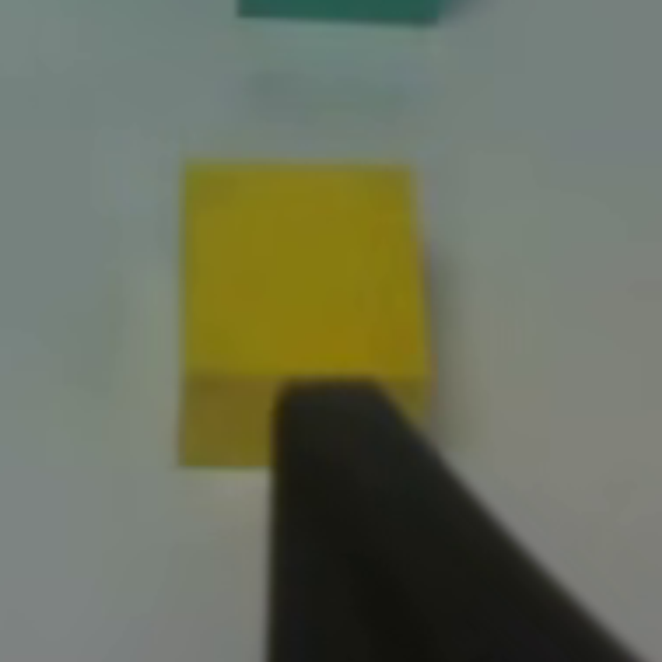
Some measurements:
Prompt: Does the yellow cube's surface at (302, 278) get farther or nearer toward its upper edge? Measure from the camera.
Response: farther

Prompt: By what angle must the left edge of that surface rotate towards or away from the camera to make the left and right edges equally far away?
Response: turn it away from the camera by 5°

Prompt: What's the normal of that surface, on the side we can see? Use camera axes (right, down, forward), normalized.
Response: [0.09, -0.45, -0.89]

